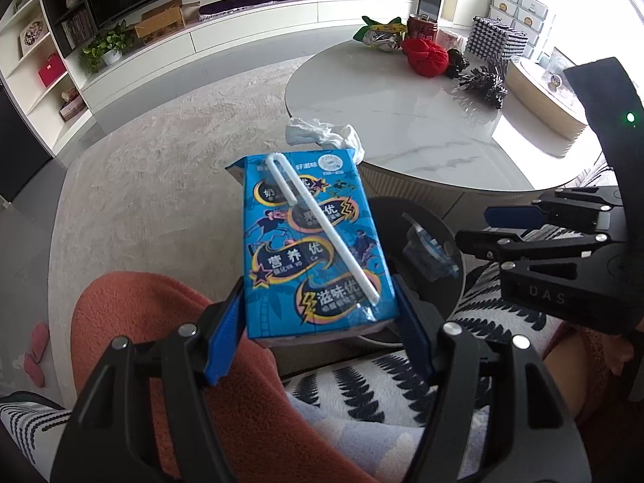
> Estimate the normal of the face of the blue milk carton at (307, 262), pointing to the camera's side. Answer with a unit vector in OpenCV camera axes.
(0.06, -0.50, -0.86)
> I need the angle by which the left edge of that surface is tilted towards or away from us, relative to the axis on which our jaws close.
towards by 2°
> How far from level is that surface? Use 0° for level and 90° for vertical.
8°
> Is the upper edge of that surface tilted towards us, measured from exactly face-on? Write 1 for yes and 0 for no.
0
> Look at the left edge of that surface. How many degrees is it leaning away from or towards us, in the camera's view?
towards by 1°
